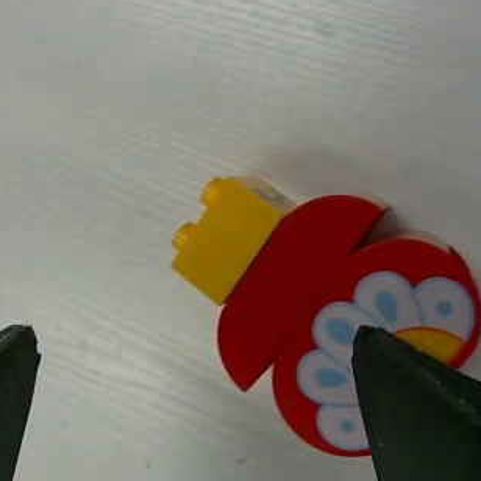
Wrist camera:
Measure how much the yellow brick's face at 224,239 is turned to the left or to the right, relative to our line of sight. 19 degrees left.
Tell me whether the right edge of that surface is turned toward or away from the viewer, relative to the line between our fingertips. Toward.
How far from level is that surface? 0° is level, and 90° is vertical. 2 degrees.
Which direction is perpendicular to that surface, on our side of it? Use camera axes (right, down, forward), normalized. (-0.30, 0.05, -0.95)
